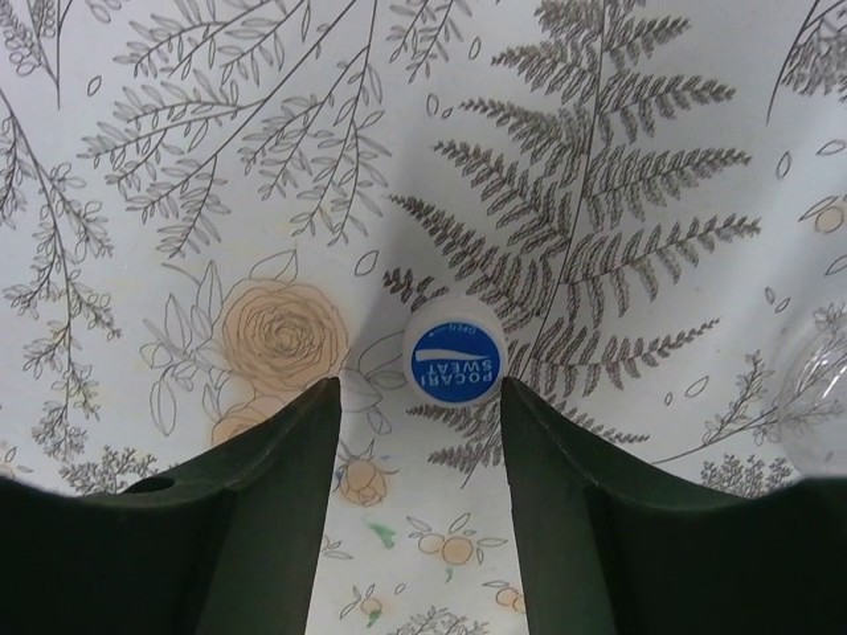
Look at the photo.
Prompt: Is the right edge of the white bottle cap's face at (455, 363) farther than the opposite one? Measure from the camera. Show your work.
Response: Normal (right, down, forward): x=0.09, y=0.26, z=-0.96
Result: yes

